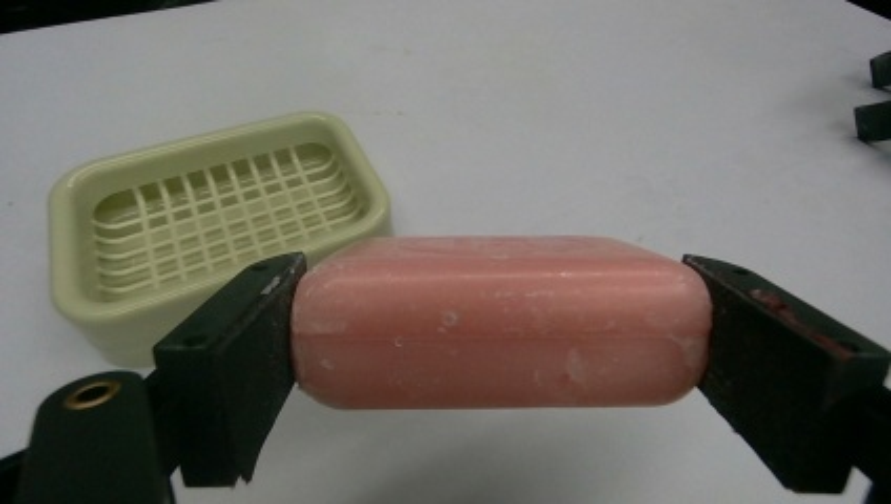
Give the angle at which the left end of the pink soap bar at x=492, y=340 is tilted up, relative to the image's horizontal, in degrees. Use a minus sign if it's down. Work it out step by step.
Ends: left x=291, y=331; right x=713, y=349
Result: 2
